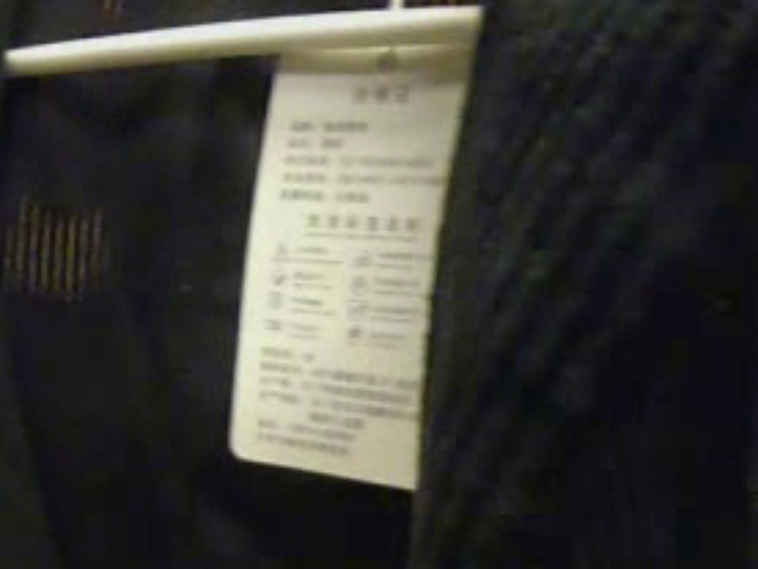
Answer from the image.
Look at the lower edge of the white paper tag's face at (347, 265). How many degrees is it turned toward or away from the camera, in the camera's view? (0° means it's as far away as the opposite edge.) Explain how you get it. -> Normal (right, down, forward): [-0.38, 0.03, -0.92]
Result: 0°
